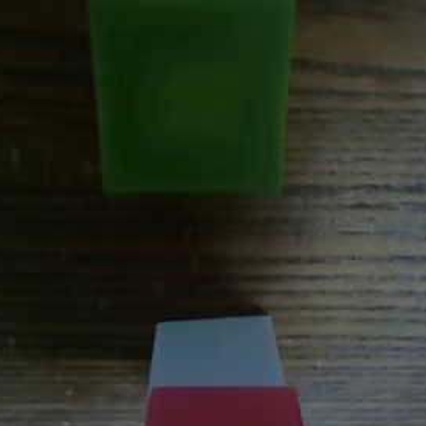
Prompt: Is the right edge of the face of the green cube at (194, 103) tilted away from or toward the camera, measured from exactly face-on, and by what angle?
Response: 1° away from the camera

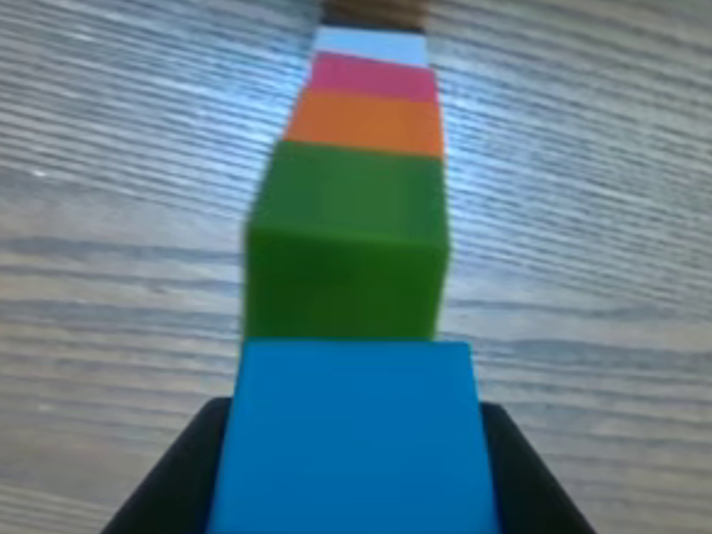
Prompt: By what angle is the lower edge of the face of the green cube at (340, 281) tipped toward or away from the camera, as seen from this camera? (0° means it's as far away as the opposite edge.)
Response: 30° away from the camera

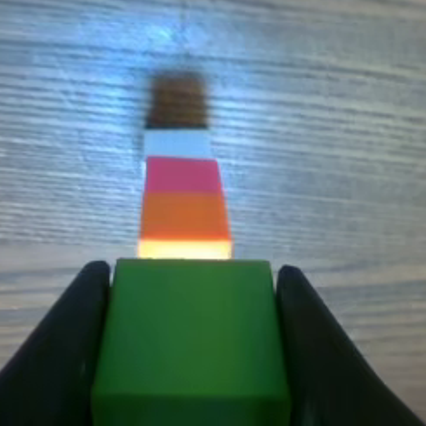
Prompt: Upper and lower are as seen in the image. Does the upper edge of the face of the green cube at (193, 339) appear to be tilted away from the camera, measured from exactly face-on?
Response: yes

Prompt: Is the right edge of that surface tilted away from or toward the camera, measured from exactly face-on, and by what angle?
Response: 3° away from the camera

